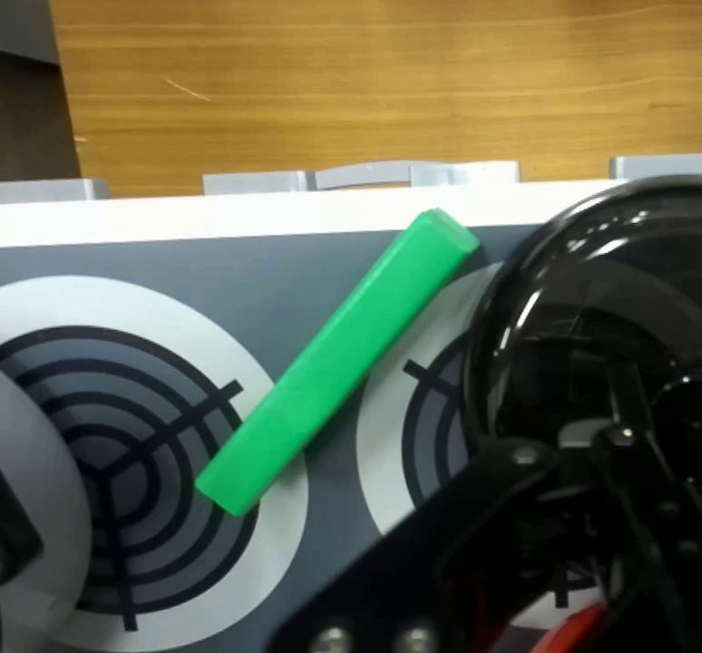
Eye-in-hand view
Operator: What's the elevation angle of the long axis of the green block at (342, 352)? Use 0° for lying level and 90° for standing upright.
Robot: 6 degrees
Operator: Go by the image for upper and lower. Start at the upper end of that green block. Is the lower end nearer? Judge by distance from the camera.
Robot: no
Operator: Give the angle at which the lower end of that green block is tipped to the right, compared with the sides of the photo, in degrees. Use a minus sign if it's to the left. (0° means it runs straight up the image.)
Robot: -39
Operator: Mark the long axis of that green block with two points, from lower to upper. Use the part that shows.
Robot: (217, 505) and (452, 216)
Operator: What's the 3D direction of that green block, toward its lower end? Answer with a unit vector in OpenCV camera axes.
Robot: [-0.58, 0.76, 0.28]
